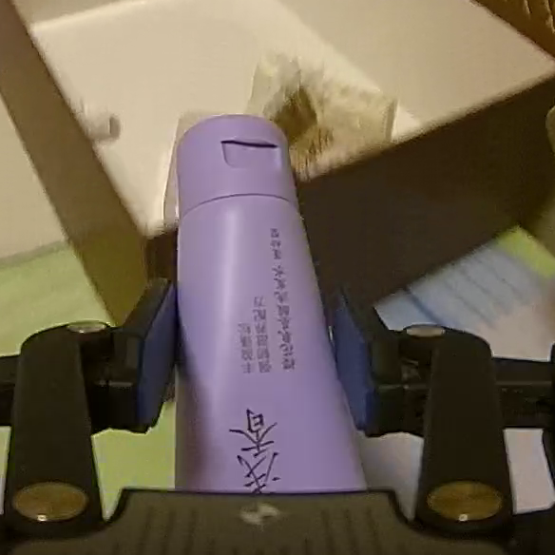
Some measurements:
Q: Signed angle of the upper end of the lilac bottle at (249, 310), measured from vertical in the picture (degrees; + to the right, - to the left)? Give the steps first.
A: Ends: upper (228, 114); lower (271, 503)
Result: -6
